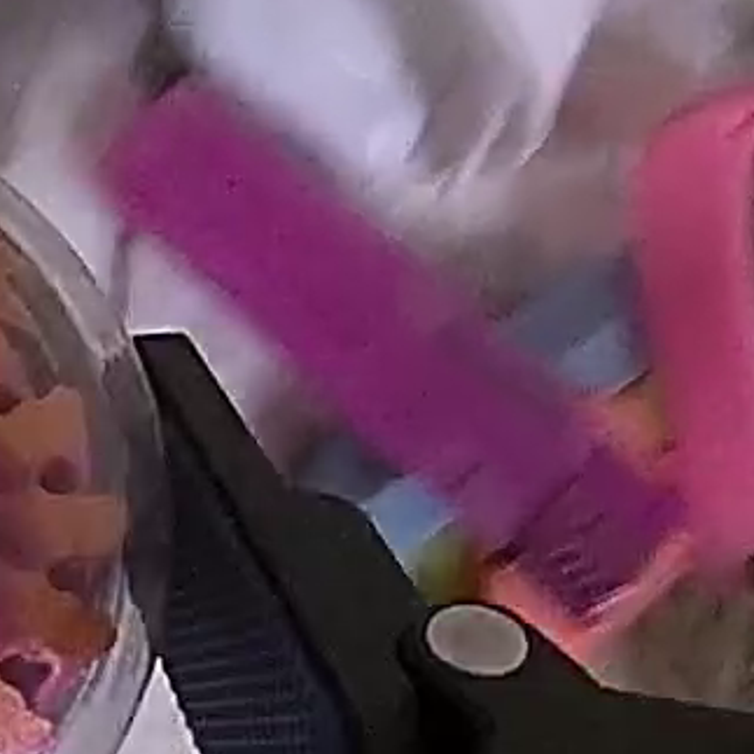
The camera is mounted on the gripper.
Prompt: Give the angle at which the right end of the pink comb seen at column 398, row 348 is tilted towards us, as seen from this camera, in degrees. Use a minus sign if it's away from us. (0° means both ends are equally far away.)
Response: 4

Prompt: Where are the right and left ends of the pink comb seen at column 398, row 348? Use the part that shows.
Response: column 644, row 596 and column 140, row 103

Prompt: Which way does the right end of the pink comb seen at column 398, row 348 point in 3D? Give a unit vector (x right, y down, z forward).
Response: (0.72, 0.69, -0.07)

